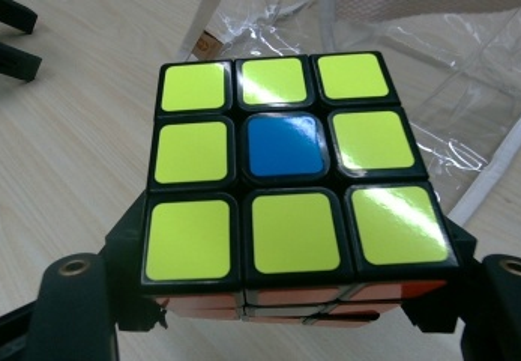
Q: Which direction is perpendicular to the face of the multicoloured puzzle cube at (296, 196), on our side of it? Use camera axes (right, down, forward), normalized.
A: (-0.02, -0.40, -0.91)
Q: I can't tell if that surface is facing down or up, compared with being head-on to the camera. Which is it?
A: up
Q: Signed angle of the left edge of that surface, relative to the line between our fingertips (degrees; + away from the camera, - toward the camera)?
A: 4
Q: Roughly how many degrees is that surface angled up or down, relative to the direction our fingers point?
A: up by 42°
